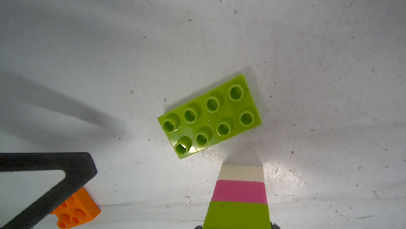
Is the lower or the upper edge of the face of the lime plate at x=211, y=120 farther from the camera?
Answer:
the lower edge
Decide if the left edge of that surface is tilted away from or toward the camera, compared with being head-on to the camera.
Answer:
away from the camera
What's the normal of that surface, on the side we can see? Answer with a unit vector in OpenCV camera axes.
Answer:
(-0.27, 0.19, -0.94)
